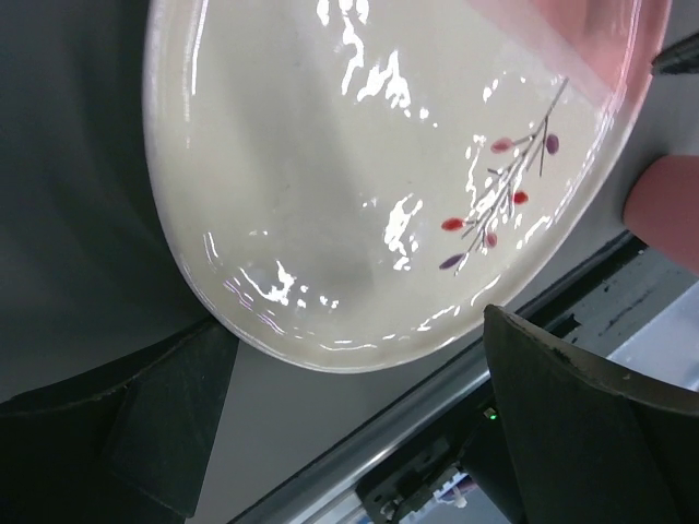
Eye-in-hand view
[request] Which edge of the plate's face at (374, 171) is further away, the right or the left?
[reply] The right edge.
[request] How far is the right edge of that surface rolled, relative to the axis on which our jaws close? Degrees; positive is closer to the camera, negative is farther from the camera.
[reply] -33
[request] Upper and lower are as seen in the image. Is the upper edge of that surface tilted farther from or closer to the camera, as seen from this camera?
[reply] Closer to the camera.
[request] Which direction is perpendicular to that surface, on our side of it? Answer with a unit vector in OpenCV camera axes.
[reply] [0.52, 0.46, -0.72]
